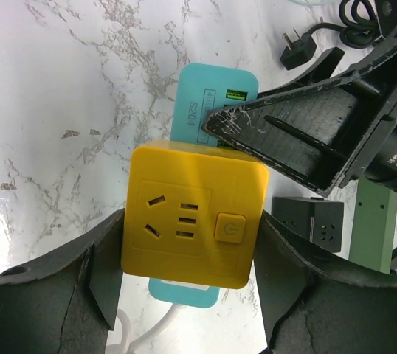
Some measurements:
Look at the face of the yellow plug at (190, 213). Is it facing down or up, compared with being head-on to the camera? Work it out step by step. Normal (right, down, forward): x=0.02, y=0.15, z=-0.99
Result: Down.
